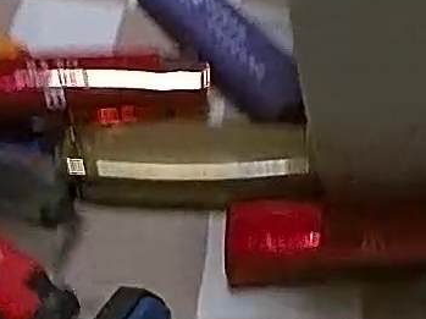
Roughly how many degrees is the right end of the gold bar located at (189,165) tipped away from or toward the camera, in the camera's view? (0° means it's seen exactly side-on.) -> 9 deg toward.
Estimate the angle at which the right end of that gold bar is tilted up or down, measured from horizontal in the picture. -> 0 deg.
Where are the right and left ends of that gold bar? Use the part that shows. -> (315,163) and (64,164)
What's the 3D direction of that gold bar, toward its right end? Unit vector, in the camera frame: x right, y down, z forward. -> [0.99, -0.02, -0.12]
